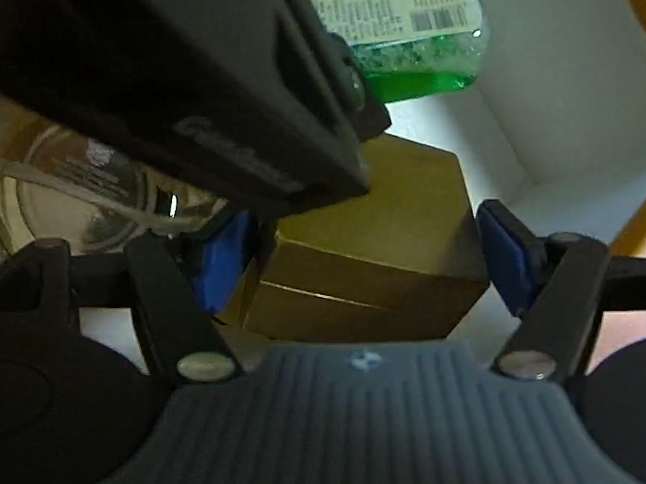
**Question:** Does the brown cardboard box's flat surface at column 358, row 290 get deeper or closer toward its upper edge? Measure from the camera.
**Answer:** Closer

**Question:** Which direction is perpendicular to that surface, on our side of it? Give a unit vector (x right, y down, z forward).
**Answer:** [-0.03, 0.68, -0.73]

